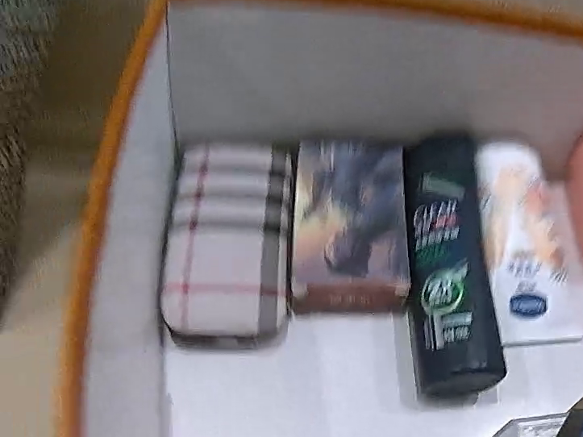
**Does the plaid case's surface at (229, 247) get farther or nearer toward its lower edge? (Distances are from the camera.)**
nearer

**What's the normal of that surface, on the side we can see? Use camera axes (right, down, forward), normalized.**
(0.05, -0.55, -0.83)

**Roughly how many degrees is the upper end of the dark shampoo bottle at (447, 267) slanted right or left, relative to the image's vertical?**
7° left

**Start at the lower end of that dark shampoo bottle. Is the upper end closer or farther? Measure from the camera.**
farther

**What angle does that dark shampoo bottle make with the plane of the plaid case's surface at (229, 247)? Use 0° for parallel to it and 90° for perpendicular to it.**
0°

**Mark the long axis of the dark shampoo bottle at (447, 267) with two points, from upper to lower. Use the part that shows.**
(434, 136) and (467, 398)

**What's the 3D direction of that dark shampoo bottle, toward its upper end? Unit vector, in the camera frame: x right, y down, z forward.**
(0.03, -0.83, 0.55)

